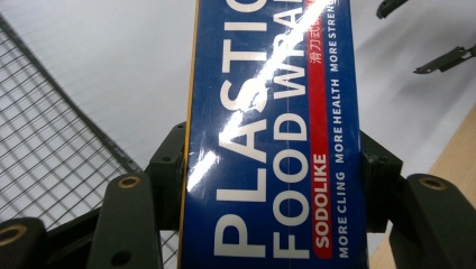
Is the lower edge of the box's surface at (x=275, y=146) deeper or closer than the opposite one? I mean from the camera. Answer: Closer.
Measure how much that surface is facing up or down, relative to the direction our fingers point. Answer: 32° up.
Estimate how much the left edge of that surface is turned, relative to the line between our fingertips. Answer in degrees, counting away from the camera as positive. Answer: 2
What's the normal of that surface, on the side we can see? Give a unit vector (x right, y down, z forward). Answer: x=-0.03, y=-0.25, z=-0.97
